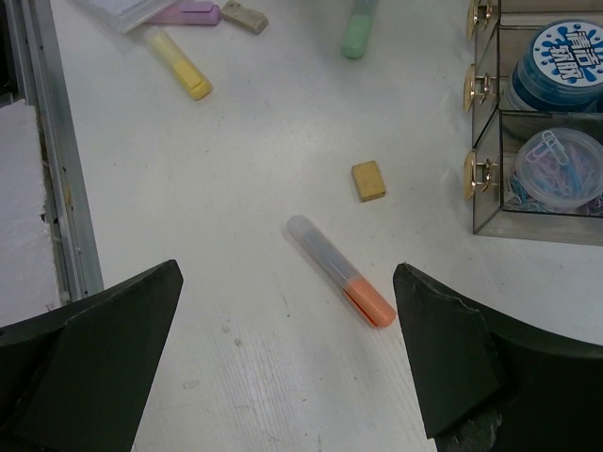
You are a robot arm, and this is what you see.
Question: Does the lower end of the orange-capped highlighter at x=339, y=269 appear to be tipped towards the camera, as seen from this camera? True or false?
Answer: true

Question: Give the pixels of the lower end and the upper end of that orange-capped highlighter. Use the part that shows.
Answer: x=389, y=324 and x=291, y=217

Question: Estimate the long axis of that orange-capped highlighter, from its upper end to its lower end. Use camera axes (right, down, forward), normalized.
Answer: [0.57, 0.62, -0.55]

